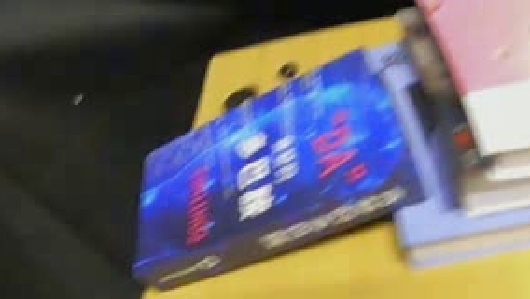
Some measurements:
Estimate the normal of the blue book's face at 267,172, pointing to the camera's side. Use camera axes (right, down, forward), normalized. [-0.58, -0.55, -0.60]
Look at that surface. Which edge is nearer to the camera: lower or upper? lower
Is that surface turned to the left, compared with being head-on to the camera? yes
